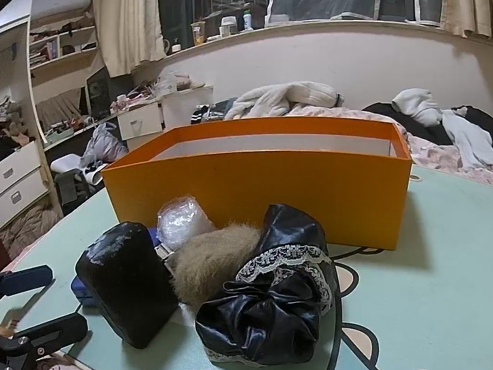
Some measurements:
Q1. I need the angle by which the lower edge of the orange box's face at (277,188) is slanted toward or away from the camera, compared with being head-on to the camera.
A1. Away from the camera by 30 degrees.

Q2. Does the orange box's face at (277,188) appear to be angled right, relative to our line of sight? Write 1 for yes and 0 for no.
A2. 0

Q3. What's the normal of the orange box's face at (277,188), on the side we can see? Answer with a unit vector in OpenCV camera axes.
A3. [-0.31, 0.48, -0.82]

